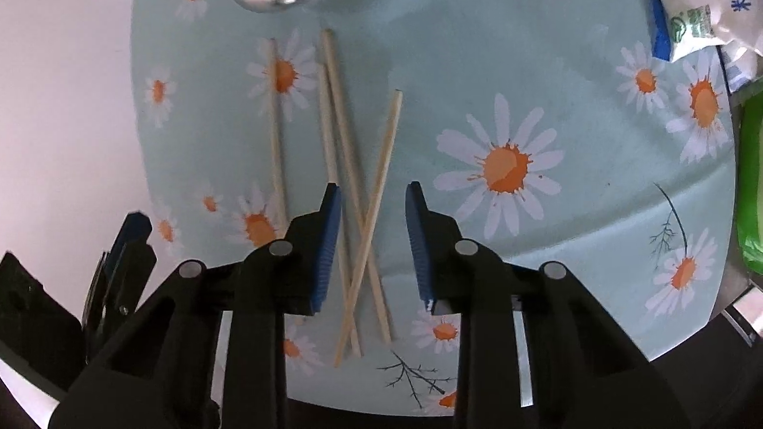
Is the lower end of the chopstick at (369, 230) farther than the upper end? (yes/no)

yes

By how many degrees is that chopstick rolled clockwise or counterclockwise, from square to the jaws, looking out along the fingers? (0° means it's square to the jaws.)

12 degrees clockwise

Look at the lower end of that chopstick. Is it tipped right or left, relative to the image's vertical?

left

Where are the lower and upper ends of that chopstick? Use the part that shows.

(335, 366) and (399, 90)

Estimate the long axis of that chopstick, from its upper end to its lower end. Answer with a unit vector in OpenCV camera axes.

(-0.21, 0.91, 0.36)

